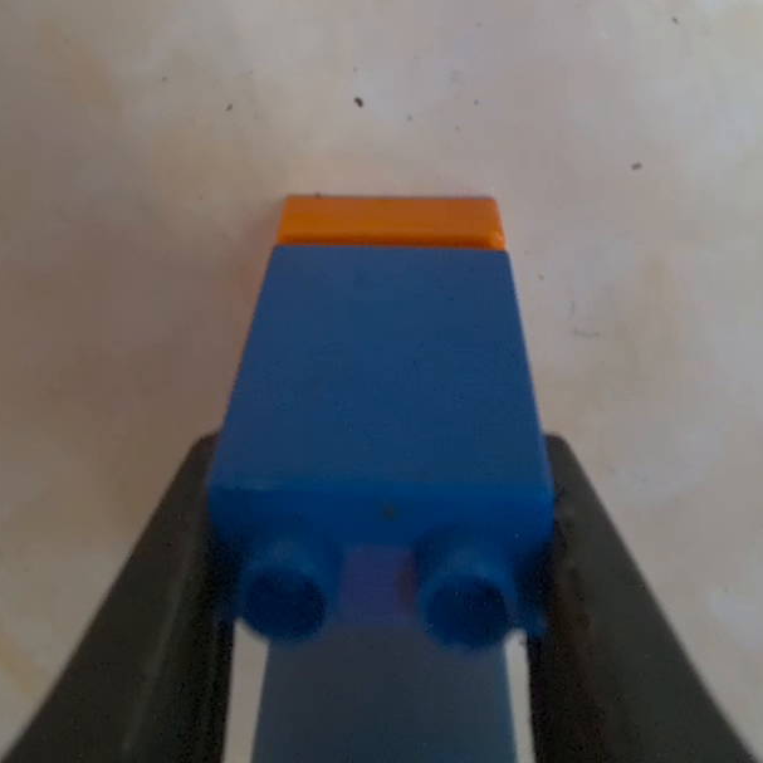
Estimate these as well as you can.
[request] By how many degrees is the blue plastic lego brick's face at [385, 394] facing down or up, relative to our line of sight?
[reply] 54 degrees up.
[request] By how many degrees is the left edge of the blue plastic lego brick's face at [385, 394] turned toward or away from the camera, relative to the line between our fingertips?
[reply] 1 degree toward the camera.
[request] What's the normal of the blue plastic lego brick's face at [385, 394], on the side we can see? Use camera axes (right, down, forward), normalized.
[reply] x=0.01, y=-0.82, z=-0.58
